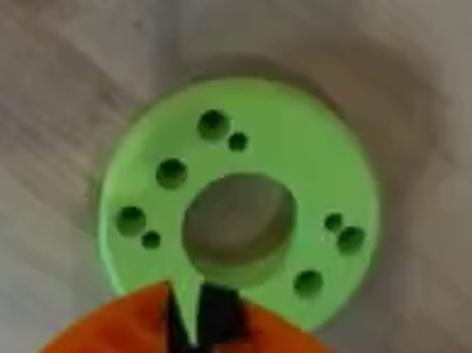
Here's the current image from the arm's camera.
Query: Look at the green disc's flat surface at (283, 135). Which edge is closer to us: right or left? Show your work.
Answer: Normal (right, down, forward): x=0.13, y=0.24, z=-0.96
Result: The left edge.
